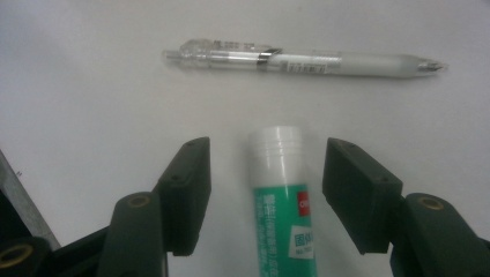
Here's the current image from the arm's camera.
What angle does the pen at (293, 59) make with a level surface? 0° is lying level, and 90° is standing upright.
0°.

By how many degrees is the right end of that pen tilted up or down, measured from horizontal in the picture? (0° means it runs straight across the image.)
4° down.

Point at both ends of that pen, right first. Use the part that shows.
(445, 71) and (163, 50)

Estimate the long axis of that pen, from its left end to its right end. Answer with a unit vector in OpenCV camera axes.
[0.99, 0.10, -0.09]

